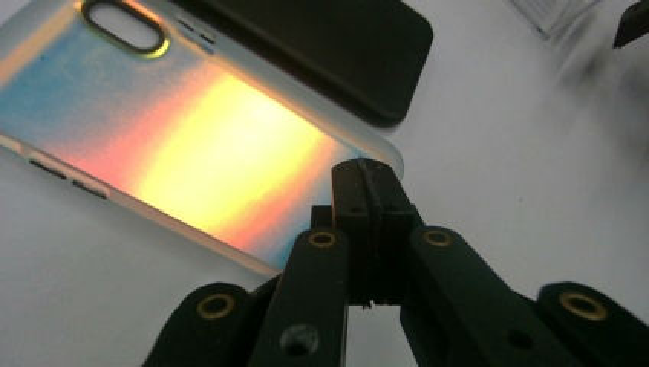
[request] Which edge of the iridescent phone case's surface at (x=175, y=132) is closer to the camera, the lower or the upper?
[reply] lower
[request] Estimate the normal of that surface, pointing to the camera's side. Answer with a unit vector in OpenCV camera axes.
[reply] (0.35, -0.29, -0.89)
